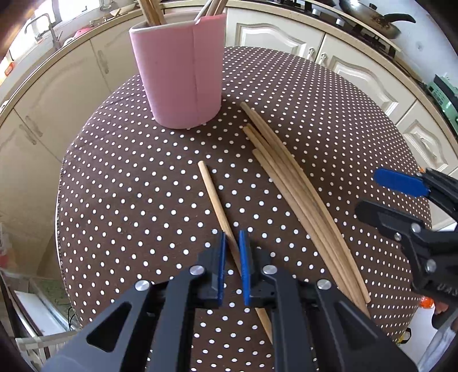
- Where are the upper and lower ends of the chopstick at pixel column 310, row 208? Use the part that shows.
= column 236, row 107 and column 363, row 317
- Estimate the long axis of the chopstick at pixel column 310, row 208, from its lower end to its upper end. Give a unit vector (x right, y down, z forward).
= (-0.46, -0.81, 0.35)
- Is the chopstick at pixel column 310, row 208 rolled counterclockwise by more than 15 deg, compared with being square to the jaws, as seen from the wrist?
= Yes.
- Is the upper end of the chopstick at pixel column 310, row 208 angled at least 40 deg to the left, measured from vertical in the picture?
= No.
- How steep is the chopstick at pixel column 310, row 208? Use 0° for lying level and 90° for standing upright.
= 0 deg.
